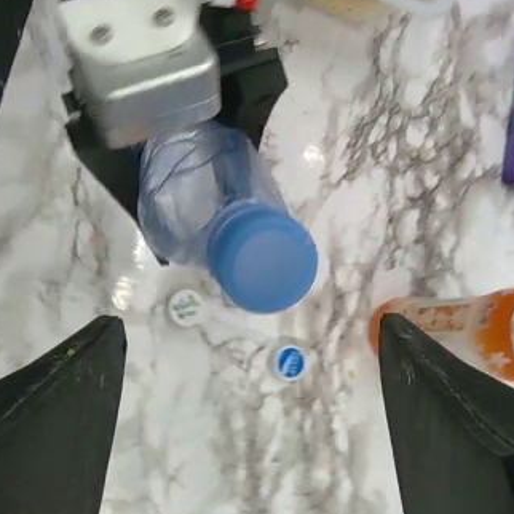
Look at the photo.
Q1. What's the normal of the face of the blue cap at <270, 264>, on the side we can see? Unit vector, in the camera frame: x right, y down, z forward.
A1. [0.30, 0.30, -0.91]

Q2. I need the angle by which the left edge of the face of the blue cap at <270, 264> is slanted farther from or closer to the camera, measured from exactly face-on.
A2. Closer by 20°.

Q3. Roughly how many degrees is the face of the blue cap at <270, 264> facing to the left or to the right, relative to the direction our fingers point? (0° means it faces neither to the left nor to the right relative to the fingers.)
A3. Right by 22°.

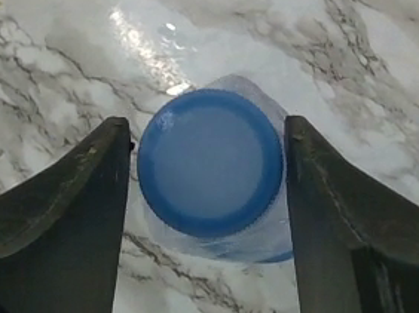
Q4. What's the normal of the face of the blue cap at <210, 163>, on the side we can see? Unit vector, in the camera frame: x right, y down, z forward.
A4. [-0.13, -0.10, -0.99]

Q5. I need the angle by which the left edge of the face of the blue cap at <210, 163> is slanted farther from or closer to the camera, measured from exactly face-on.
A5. Farther by 8°.

